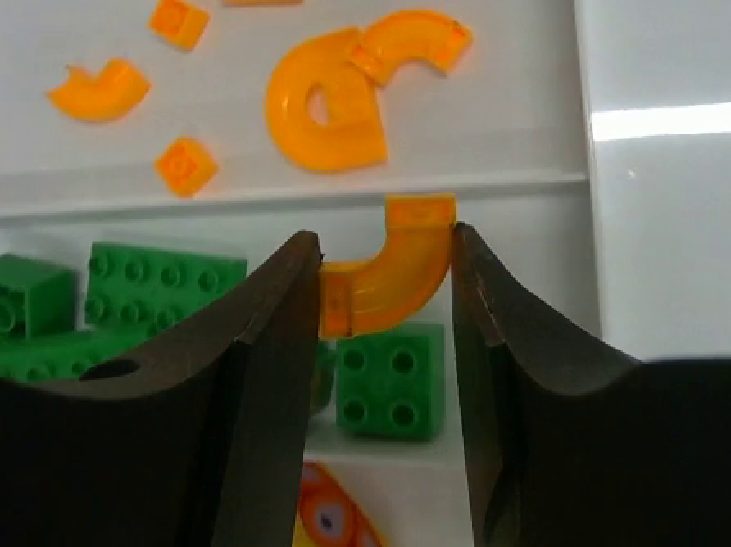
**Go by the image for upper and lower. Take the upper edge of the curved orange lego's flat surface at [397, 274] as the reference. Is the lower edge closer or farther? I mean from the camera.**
farther

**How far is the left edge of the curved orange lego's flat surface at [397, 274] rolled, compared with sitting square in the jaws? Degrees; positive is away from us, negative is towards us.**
-2

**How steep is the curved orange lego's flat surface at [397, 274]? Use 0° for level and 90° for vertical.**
17°

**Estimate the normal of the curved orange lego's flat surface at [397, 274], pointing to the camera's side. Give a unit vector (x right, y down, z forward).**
(-0.04, 0.17, -0.98)

